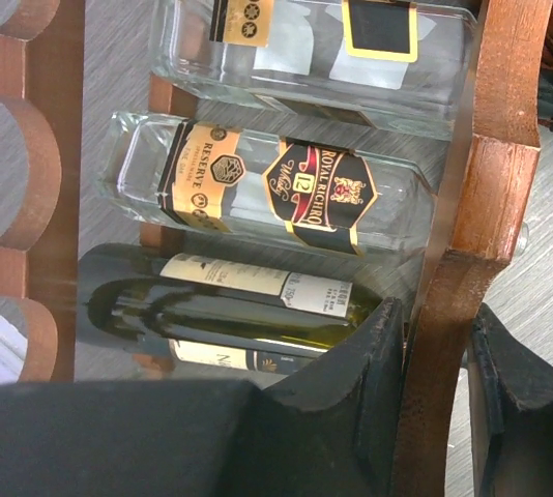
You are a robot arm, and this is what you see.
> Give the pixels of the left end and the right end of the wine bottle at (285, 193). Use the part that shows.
(101, 158) and (431, 220)
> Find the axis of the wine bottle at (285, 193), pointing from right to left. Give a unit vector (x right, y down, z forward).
(-0.96, -0.18, 0.22)
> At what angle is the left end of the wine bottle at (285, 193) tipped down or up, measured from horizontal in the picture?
Up by 11°.
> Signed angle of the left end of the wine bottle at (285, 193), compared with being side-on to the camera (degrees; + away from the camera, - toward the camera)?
14
